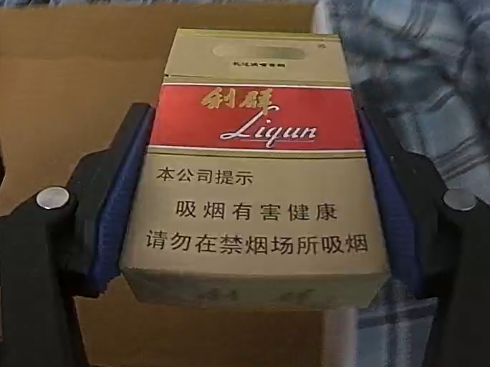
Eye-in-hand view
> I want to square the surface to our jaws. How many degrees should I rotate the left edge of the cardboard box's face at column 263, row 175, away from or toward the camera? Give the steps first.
Normal (right, down, forward): x=0.01, y=-0.56, z=-0.83
Line between the fingertips: x=1.00, y=0.00, z=-0.01
Result: Turn it away from the camera by 1 degree
